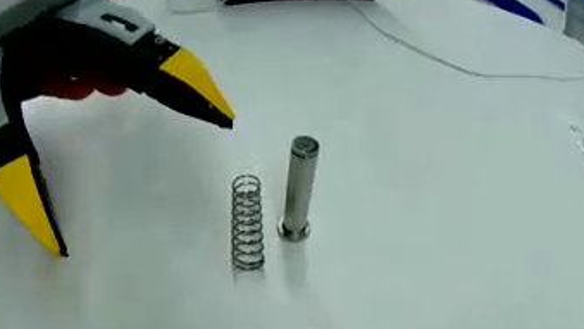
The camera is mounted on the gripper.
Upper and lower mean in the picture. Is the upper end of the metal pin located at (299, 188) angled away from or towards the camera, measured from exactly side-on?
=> towards the camera
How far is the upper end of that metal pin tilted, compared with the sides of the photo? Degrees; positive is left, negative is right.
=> -8
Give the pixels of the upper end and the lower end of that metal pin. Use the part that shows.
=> (306, 136) and (292, 240)
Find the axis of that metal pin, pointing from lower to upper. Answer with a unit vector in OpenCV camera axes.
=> x=0.07, y=-0.73, z=-0.68
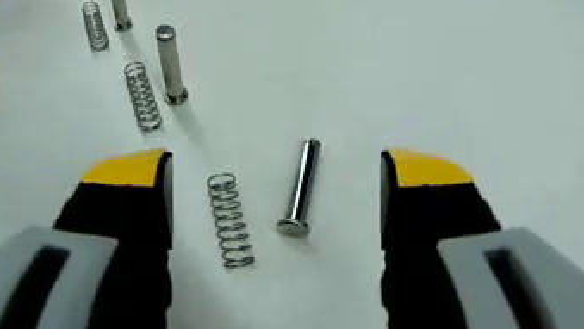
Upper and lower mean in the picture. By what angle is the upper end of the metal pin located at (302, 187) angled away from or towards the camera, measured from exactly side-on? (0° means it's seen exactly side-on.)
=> away from the camera by 33°
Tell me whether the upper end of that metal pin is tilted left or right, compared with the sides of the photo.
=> right
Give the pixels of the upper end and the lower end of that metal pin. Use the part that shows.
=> (312, 138) and (291, 236)
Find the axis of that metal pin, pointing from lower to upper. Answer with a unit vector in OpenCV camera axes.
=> x=0.18, y=-0.80, z=0.58
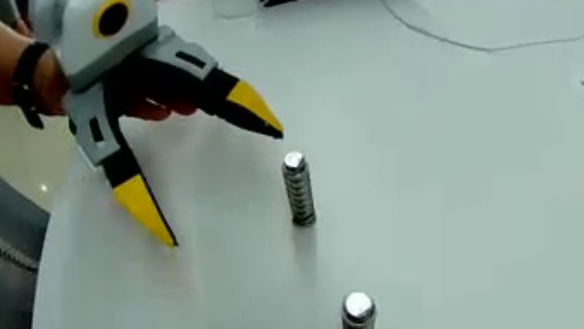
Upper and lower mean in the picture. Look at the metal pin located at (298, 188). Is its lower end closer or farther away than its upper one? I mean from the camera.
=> farther away
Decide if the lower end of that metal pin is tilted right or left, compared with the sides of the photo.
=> right
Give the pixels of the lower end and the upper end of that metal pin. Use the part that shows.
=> (305, 225) and (291, 152)
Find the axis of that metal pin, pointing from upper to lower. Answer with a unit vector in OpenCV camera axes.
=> x=0.13, y=0.71, z=0.69
